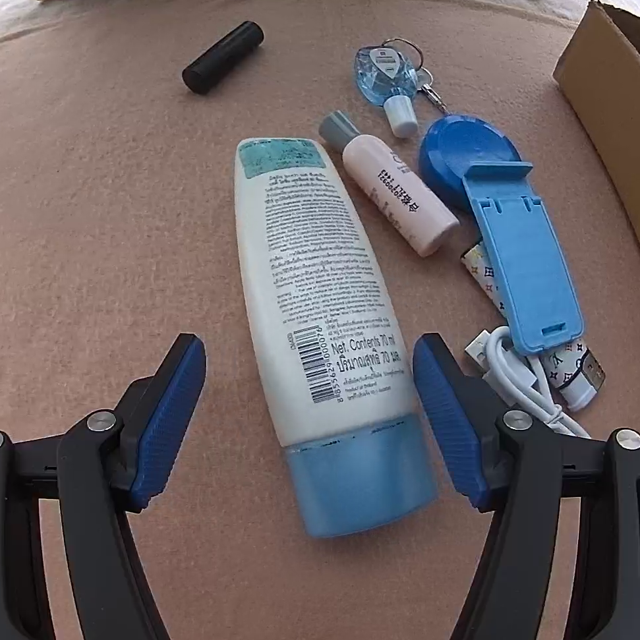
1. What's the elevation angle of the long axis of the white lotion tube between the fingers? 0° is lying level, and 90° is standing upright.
2 degrees.
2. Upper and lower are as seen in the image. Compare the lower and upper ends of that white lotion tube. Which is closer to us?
Lower.
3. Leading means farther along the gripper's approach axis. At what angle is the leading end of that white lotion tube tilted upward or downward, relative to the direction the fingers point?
Up by 46 degrees.
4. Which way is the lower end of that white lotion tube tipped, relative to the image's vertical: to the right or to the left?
Right.
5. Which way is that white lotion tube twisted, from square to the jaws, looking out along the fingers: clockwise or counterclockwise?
CCW.
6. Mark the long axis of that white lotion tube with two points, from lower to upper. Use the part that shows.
(377, 528) and (271, 132)
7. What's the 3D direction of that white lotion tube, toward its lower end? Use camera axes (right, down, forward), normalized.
[0.25, 0.93, -0.28]
